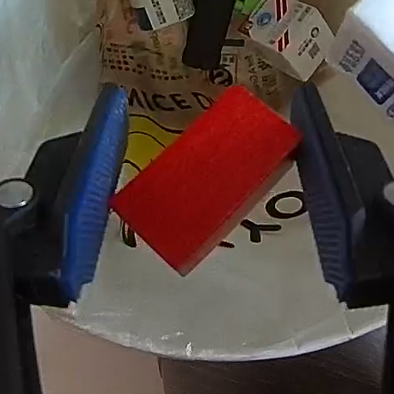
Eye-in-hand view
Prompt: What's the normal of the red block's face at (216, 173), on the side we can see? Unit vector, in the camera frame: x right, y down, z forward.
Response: [-0.07, -0.24, -0.97]

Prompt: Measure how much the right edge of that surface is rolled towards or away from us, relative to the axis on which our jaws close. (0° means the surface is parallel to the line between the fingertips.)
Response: 3° towards

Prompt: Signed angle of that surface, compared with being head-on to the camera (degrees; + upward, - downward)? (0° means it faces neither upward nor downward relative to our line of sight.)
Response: 16

